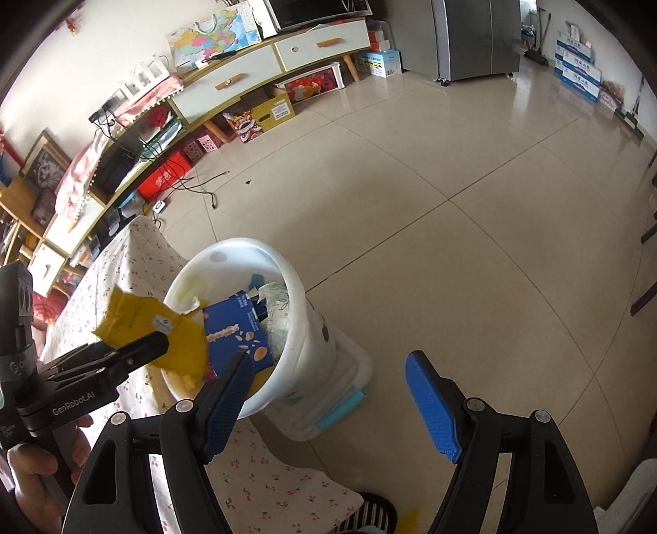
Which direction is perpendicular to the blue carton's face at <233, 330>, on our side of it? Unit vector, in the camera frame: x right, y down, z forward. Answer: [0.07, -0.73, -0.68]
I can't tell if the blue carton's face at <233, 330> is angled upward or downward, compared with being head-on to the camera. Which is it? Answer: Upward.
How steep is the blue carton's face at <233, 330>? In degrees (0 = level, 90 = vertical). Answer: 25°.
